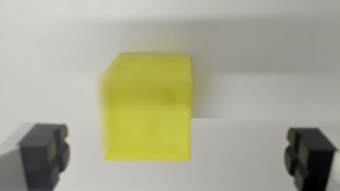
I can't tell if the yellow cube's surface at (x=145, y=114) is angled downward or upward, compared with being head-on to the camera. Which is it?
Down.
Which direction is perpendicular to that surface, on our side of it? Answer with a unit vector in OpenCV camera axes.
[-0.05, 0.34, -0.94]
